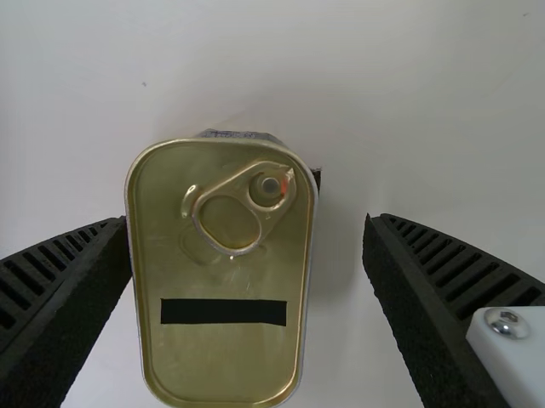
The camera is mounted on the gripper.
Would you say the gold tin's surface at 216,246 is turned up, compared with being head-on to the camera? nope
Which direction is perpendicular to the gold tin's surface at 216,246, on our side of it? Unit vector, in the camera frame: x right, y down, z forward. [0.05, 0.33, -0.94]
